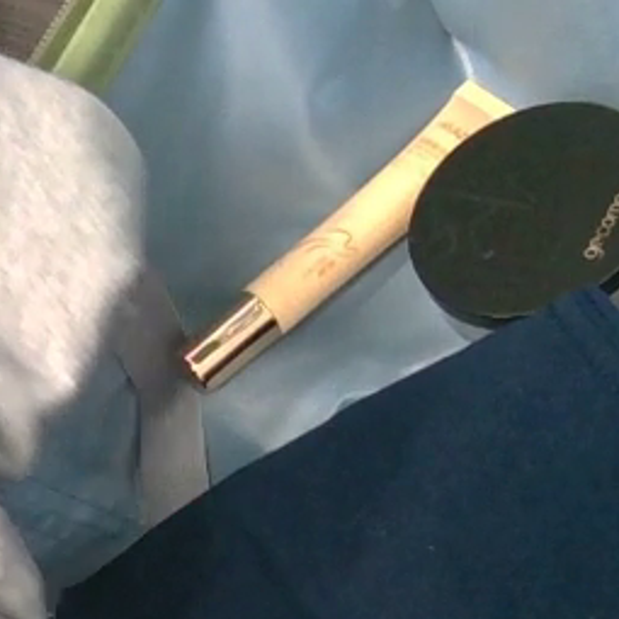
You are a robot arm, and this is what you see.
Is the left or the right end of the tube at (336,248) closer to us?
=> Left
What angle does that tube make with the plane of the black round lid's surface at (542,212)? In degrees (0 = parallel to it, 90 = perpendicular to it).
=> 16°
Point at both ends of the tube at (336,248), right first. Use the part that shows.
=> (495,92) and (198,383)
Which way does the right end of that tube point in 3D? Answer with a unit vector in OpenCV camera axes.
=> (0.66, -0.65, 0.38)
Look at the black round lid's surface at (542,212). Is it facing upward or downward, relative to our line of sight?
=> Up
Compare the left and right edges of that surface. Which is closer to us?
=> Right
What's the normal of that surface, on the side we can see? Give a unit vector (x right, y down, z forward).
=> (-0.36, -0.41, -0.84)
